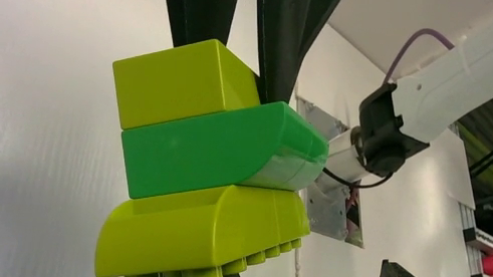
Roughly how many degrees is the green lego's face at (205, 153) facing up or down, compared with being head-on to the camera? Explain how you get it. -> Normal (right, down, forward): (-0.33, -0.15, -0.93)
Result: 7° up
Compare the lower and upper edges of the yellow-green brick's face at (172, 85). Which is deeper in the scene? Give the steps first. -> Normal (right, down, forward): (-0.31, -0.16, -0.94)
Result: upper
